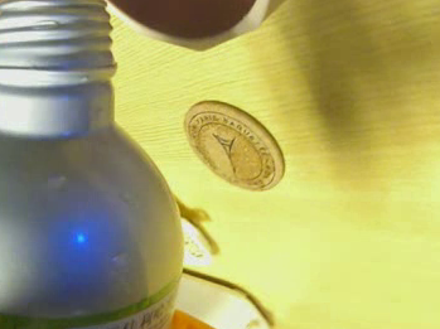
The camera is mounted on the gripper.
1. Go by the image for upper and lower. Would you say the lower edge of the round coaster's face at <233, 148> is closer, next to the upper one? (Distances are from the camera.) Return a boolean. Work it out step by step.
Normal (right, down, forward): (-0.50, 0.65, -0.57)
Result: False
